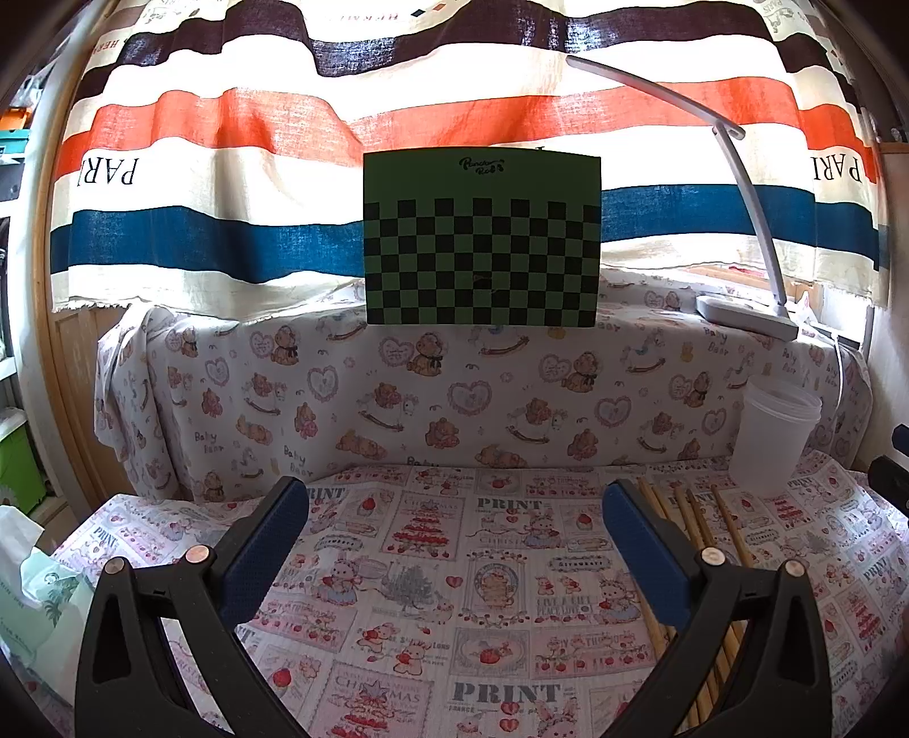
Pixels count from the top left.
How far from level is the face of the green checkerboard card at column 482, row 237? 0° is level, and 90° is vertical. 86°
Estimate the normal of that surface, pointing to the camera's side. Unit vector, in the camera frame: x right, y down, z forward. [-0.05, 0.36, -0.93]
